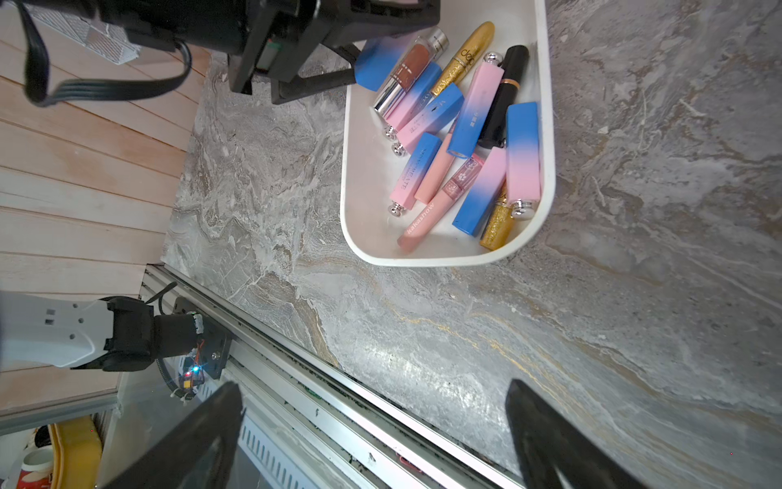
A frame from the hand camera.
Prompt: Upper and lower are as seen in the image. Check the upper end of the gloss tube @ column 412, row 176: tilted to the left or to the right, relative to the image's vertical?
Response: right

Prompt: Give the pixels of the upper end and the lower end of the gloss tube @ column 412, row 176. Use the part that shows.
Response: column 433, row 134 and column 393, row 215

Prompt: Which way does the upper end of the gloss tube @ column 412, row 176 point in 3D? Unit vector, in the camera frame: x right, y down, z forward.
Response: x=0.47, y=-0.87, z=-0.18

